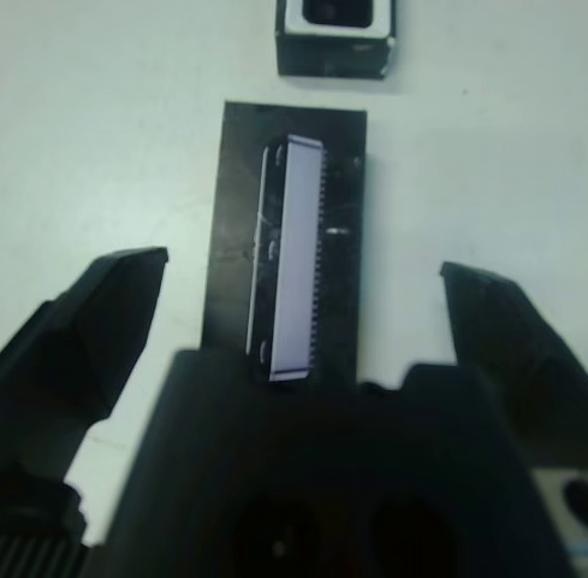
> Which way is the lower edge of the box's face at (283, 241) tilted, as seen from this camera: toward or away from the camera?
toward
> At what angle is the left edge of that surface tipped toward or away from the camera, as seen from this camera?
2 degrees away
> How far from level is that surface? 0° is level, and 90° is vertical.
1 degree
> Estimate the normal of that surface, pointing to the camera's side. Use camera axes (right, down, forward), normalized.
x=0.00, y=-0.13, z=-0.99
